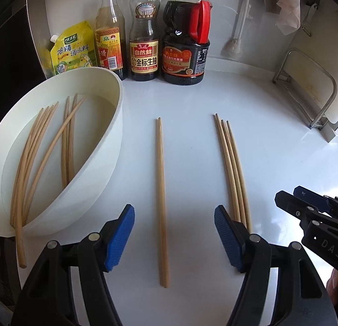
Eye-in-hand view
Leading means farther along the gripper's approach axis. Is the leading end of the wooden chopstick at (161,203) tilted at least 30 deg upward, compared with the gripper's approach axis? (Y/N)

Y

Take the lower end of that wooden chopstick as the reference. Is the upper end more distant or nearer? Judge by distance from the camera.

More distant.

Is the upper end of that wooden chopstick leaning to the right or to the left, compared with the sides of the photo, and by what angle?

2 deg left.

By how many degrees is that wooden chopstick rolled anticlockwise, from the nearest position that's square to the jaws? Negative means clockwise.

5

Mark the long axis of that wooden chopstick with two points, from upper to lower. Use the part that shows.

(159,117) and (166,288)

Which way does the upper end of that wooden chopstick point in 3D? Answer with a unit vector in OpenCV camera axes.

x=-0.05, y=-0.86, z=0.50

